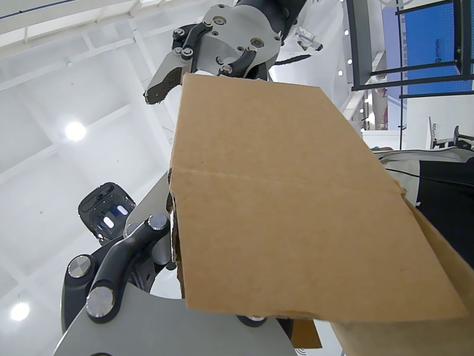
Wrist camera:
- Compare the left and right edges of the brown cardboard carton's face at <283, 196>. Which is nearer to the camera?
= Left
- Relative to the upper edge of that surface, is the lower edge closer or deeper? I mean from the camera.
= Closer
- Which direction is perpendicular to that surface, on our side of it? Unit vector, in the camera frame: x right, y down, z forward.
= [0.22, -0.62, -0.75]
